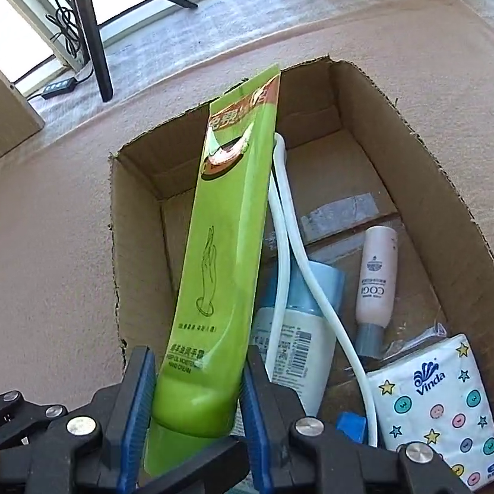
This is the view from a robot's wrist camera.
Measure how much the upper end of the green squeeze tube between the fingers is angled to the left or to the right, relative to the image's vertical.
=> right by 10°
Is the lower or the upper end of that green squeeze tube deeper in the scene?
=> upper
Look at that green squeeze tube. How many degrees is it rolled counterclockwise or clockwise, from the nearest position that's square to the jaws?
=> CW by 12°
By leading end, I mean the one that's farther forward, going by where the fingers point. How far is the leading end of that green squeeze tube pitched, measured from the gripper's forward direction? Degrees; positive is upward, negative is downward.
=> 61
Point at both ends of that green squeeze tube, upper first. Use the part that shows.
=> [251, 61] and [179, 480]
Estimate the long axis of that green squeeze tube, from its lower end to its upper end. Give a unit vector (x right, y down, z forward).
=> (0.14, -0.94, 0.31)
